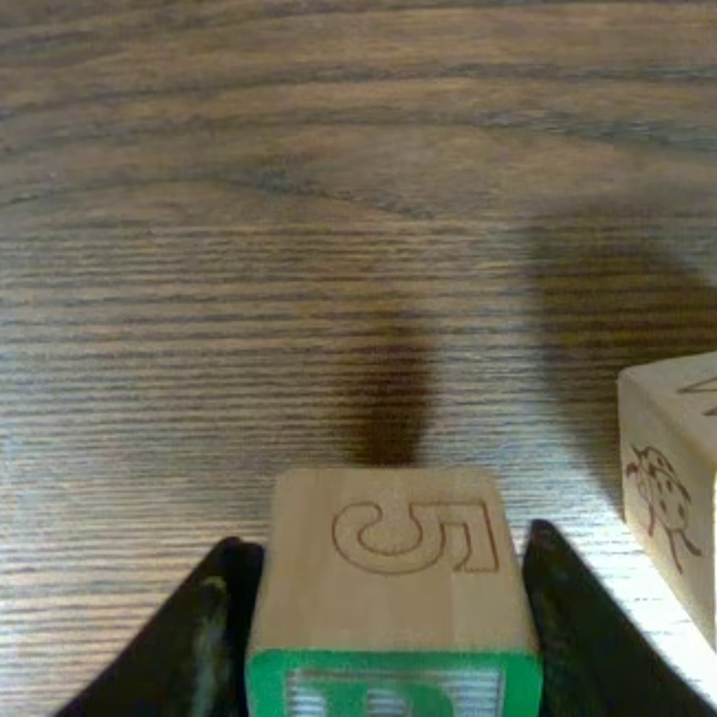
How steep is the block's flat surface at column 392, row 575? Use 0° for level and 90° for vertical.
78°
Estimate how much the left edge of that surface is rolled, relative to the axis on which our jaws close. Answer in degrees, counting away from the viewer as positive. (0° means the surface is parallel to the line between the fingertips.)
2
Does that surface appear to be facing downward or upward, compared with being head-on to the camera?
up
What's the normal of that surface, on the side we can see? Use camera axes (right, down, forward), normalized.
(-0.03, -0.85, -0.53)
